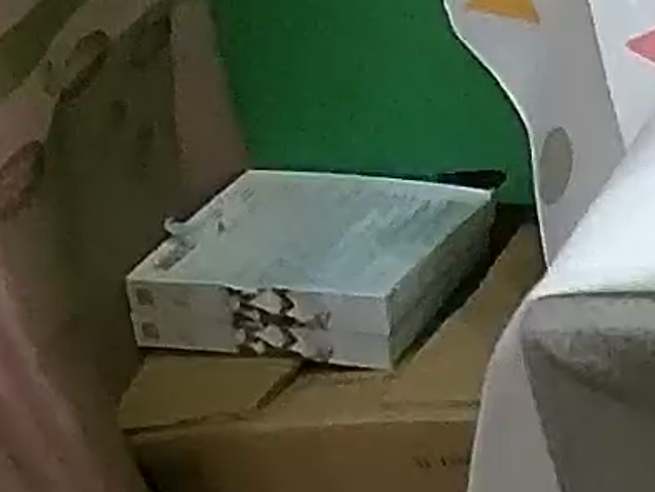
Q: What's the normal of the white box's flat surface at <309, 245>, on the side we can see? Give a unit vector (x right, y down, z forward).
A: (-0.13, -0.85, -0.50)
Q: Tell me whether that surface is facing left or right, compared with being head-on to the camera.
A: left
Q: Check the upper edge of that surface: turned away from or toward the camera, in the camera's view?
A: away
